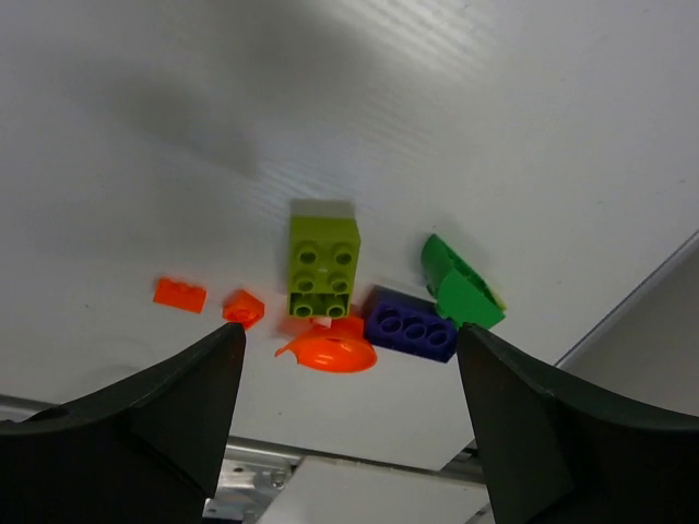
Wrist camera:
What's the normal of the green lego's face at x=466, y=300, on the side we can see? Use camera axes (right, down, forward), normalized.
(0.16, 0.52, -0.84)

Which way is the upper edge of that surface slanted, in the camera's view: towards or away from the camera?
Towards

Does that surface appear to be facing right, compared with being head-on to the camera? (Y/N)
Y

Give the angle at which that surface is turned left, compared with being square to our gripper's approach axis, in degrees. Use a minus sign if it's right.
-10

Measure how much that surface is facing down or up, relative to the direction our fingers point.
16° up

